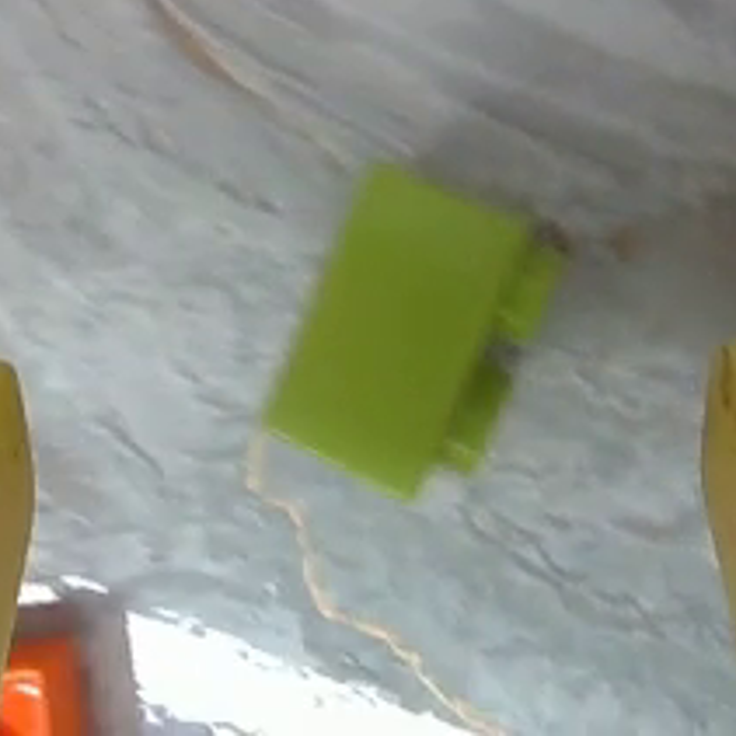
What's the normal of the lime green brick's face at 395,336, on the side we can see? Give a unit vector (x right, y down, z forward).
x=-0.20, y=0.14, z=-0.97
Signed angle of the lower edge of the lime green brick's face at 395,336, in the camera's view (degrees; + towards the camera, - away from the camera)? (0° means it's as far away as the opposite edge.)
-7
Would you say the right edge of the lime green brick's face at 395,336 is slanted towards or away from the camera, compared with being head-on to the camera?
towards
